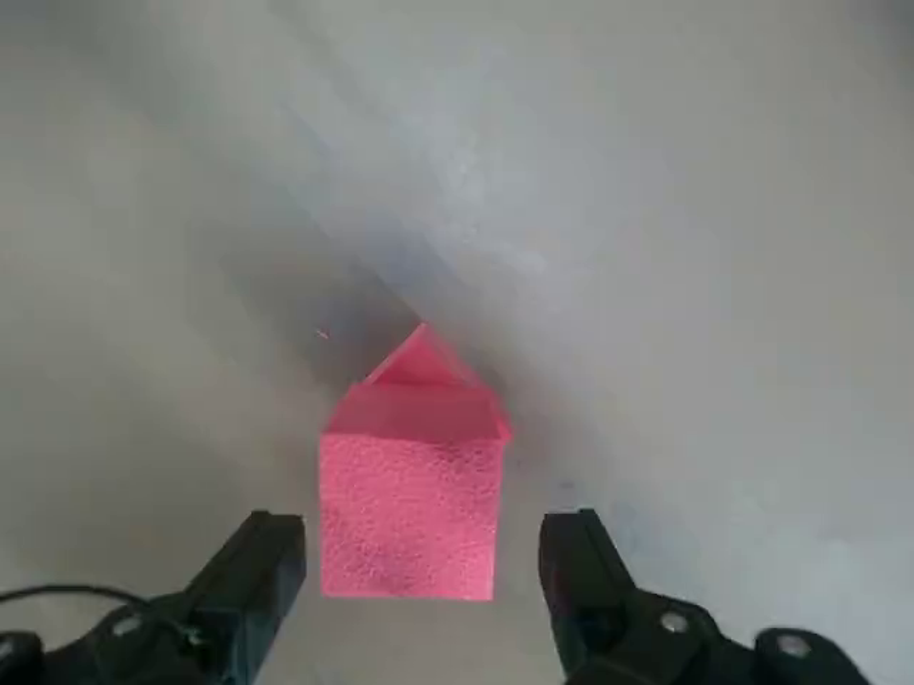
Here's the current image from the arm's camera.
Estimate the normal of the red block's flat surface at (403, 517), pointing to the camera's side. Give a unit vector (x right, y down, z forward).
[0.02, 0.17, -0.99]
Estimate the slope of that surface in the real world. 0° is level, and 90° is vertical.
1 degree
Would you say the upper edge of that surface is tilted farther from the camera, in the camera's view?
no
